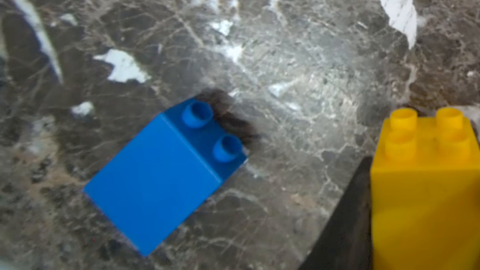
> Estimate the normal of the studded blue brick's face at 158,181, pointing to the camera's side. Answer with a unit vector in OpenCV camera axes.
(-0.49, 0.37, -0.79)
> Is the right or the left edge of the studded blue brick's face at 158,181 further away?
Left.
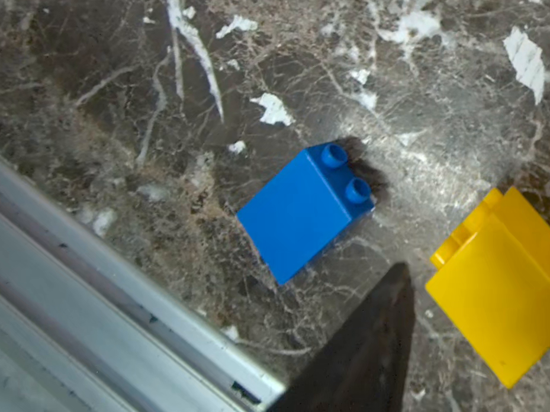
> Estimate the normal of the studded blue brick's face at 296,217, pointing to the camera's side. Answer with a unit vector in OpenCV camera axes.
(-0.65, 0.23, -0.73)
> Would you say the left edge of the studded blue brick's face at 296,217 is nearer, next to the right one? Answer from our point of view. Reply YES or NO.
NO
